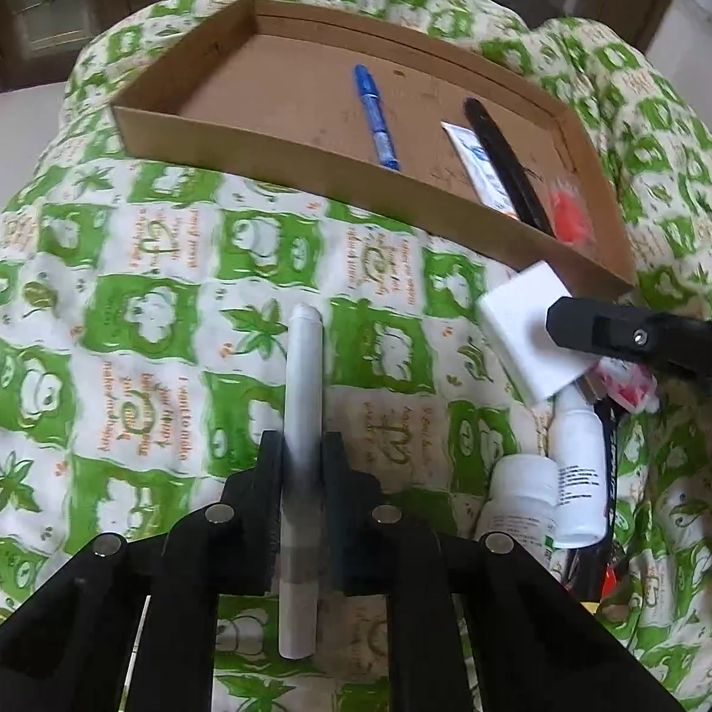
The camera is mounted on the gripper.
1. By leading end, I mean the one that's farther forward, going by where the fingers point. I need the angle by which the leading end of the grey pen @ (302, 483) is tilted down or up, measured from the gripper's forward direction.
Up by 51°
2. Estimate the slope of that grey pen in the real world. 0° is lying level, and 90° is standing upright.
1°
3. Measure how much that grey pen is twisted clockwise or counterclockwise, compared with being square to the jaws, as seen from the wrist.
Clockwise by 2°
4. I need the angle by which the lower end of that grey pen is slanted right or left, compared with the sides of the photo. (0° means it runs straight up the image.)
Left by 2°
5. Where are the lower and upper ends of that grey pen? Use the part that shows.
(296, 659) and (307, 303)
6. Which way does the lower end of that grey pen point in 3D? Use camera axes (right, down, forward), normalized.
x=0.03, y=0.92, z=-0.38
